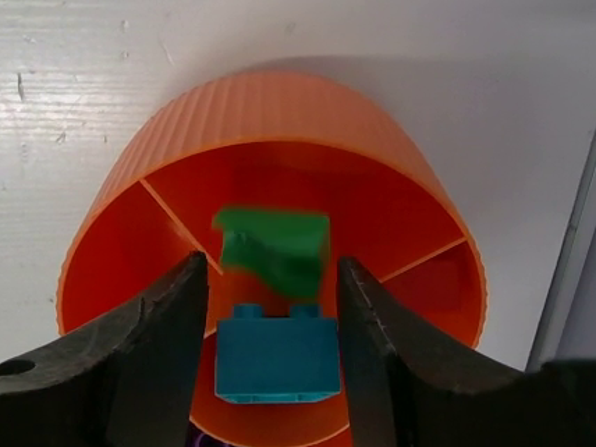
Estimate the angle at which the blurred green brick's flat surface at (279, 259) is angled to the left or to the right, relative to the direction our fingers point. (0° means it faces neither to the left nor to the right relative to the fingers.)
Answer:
To the left by 11 degrees
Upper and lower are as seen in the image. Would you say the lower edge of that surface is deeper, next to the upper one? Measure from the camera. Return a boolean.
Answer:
True
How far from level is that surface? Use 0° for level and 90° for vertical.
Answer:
26 degrees
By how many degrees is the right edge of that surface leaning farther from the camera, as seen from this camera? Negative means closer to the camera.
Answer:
-10
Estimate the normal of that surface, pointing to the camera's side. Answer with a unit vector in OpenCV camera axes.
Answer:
x=-0.14, y=0.17, z=-0.98
